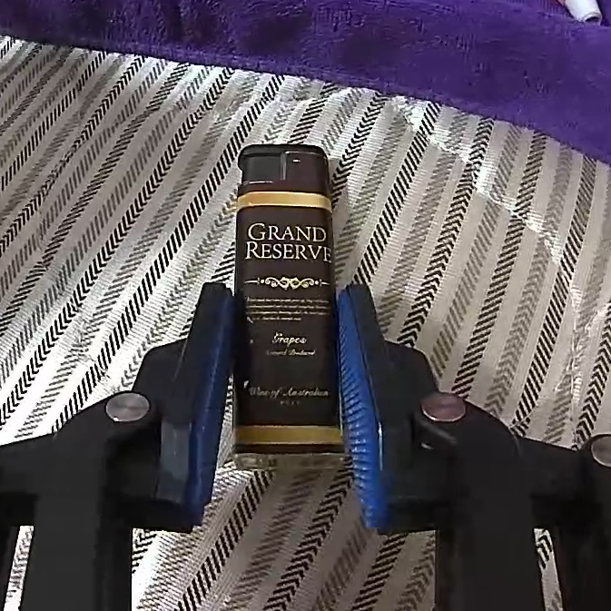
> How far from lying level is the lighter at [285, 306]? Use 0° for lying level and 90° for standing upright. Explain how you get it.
Ends: lower [287, 466]; upper [283, 144]
Axis, upper to lower (right, down, forward): (0.02, 0.95, -0.30)
Up: (-0.07, -0.33, -0.94)
Result: 2°
